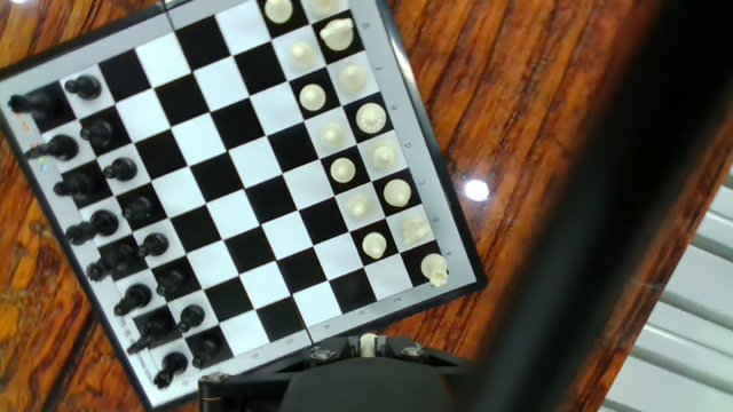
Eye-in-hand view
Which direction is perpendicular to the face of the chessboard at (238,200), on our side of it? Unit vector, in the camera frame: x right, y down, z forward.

(0.01, 0.18, -0.98)

